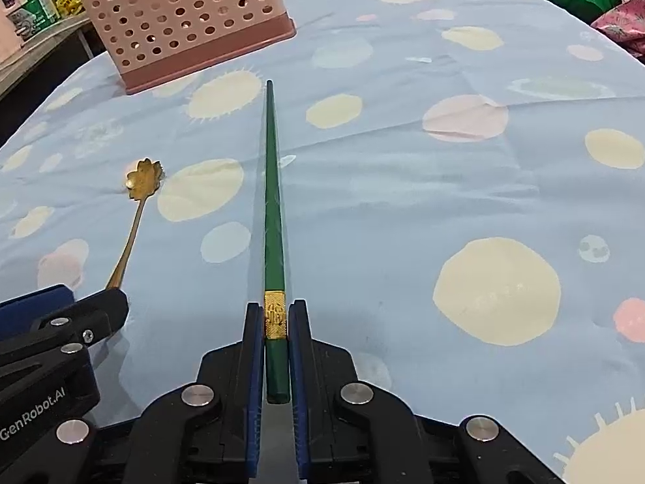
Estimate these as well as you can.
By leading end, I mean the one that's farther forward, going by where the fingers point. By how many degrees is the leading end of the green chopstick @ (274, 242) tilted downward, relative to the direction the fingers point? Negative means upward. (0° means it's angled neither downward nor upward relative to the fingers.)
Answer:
-22
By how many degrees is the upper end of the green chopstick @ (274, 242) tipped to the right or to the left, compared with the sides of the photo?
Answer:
left by 2 degrees
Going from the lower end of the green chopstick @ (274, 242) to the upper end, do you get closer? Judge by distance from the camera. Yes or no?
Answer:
no
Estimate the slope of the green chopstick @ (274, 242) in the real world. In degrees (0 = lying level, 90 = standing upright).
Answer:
6 degrees
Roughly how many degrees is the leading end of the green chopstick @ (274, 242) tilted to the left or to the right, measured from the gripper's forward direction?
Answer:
left by 2 degrees
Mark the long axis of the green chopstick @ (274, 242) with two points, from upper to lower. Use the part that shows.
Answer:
(269, 80) and (279, 404)
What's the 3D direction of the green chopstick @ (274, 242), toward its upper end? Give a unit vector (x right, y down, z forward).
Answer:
[-0.11, -0.65, 0.75]
